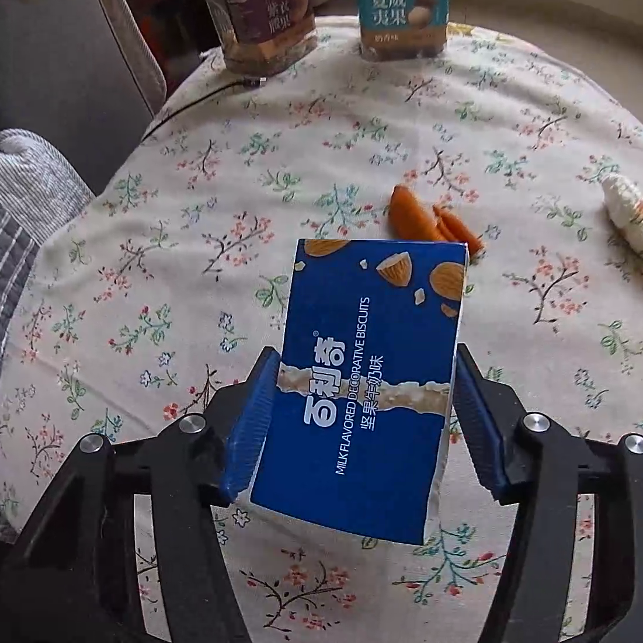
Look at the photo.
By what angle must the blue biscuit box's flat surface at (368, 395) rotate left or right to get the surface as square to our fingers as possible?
Turn it 19 degrees right
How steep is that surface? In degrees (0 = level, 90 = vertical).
16 degrees
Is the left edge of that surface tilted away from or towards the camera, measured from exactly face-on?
Away
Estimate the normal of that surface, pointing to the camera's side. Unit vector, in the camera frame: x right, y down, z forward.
[-0.39, -0.17, -0.91]
